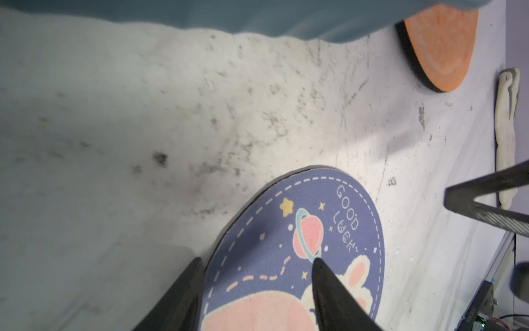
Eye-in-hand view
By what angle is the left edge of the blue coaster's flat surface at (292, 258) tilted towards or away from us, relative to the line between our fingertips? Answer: towards by 28 degrees
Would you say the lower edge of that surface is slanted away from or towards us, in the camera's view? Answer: away
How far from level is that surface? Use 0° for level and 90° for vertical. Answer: 1 degree
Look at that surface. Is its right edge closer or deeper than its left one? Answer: deeper
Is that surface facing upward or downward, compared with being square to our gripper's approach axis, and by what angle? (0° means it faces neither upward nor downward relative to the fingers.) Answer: up by 22 degrees
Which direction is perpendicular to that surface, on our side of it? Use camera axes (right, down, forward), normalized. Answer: x=0.49, y=0.09, z=-0.87
